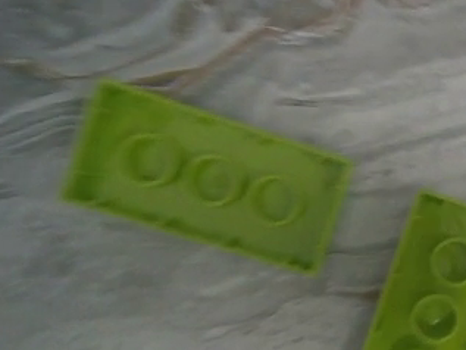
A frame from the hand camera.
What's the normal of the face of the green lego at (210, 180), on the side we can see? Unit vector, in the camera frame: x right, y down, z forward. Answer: (-0.26, -0.01, -0.97)
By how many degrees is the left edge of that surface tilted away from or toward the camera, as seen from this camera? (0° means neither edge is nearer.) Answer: Away by 17°
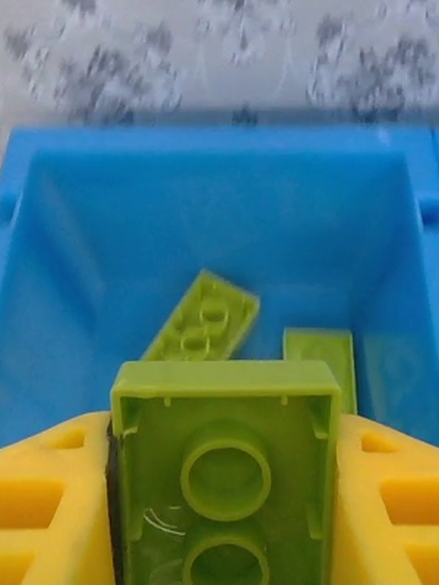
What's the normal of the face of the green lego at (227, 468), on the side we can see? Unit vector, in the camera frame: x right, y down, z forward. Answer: (-0.01, 0.23, -0.97)
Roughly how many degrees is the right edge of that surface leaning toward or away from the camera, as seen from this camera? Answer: 0°
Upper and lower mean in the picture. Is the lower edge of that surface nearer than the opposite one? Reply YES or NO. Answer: NO
